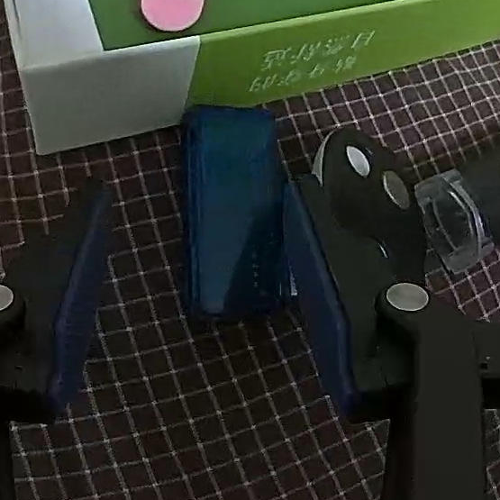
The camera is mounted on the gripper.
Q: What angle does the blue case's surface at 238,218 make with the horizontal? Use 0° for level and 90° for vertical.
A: 3°
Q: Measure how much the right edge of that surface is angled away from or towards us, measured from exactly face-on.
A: away by 15°
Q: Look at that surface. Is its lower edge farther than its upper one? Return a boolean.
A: false
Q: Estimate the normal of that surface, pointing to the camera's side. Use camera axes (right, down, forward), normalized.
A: x=0.27, y=-0.23, z=-0.93
